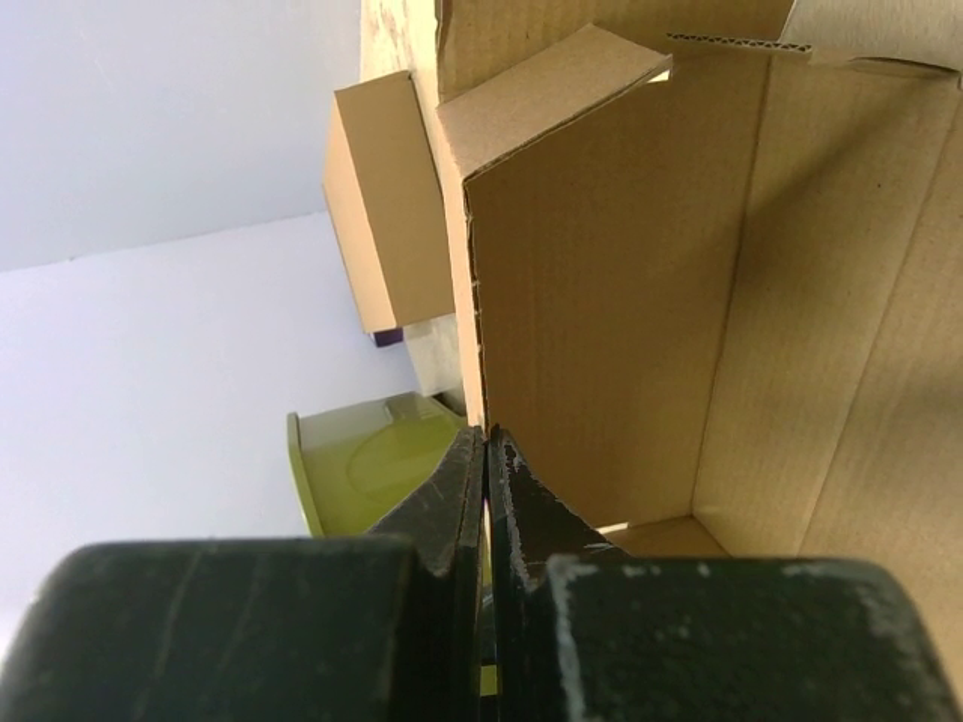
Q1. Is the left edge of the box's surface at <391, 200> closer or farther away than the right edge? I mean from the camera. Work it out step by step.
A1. Normal (right, down, forward): x=0.28, y=0.02, z=-0.96
Result: Closer.

